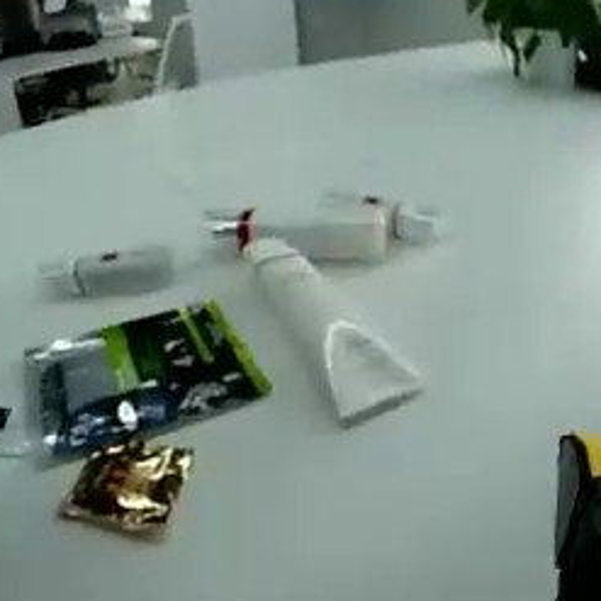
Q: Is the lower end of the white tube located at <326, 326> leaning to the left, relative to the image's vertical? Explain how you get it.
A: Ends: lower <391, 415>; upper <261, 238>
Result: no
